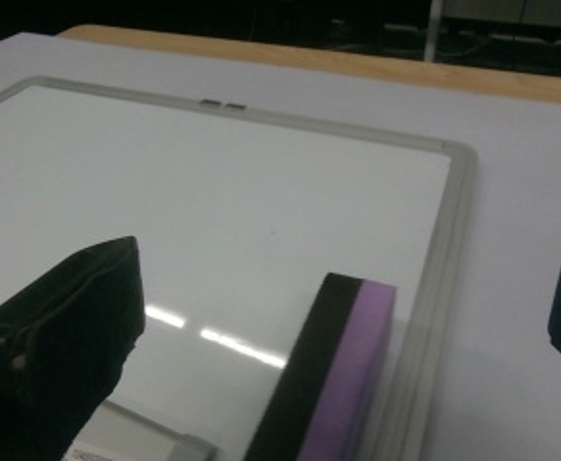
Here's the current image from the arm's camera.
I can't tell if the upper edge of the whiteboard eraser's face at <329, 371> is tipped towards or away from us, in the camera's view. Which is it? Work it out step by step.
Normal (right, down, forward): x=-0.09, y=-0.71, z=-0.70
Result: Away
